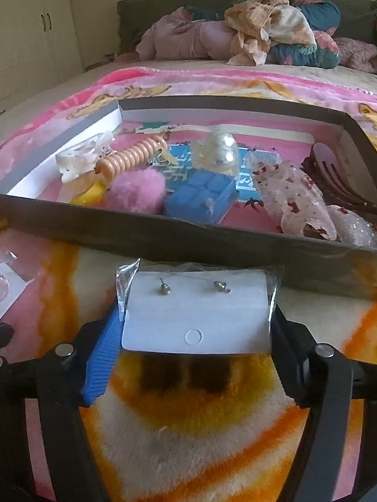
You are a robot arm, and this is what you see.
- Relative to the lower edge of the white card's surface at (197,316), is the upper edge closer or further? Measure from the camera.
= further
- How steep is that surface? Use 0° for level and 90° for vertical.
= 12 degrees
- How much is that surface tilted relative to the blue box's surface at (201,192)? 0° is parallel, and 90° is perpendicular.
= 11 degrees
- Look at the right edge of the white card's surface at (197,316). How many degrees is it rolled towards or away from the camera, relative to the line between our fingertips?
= towards by 7 degrees
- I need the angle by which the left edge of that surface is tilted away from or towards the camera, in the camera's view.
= away by 6 degrees
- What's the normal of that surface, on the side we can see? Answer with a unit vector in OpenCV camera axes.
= x=-0.14, y=-0.47, z=-0.87
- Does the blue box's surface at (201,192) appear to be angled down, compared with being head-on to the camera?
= nope
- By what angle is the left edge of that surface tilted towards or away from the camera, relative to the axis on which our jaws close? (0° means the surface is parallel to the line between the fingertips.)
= away by 7 degrees
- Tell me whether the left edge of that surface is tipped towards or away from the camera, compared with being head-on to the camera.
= away
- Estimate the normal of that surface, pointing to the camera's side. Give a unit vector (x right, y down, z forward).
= x=-0.13, y=-0.62, z=-0.77
